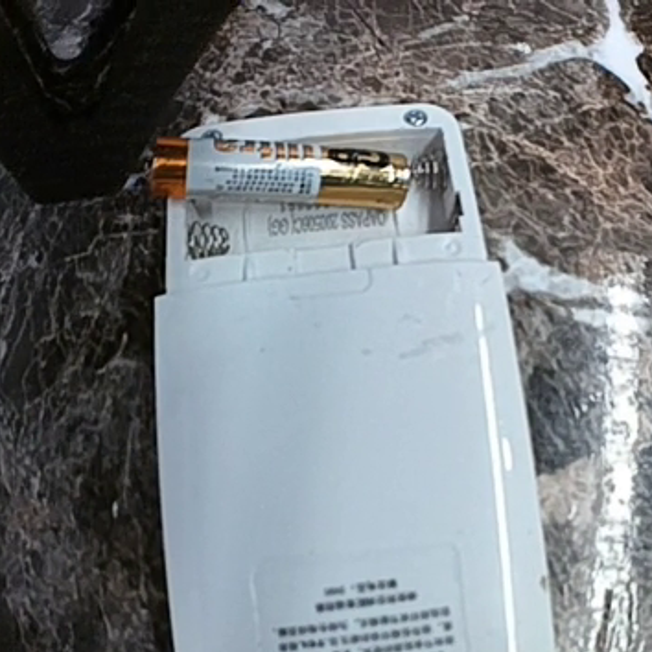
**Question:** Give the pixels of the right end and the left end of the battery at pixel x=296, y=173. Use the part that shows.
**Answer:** x=442, y=188 and x=150, y=168

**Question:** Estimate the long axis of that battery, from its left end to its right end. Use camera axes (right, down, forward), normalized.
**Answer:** [0.97, 0.03, 0.22]

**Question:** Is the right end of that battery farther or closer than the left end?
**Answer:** farther

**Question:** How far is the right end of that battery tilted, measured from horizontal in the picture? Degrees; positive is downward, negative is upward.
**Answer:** 4

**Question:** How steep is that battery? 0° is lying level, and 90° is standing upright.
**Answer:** 16 degrees

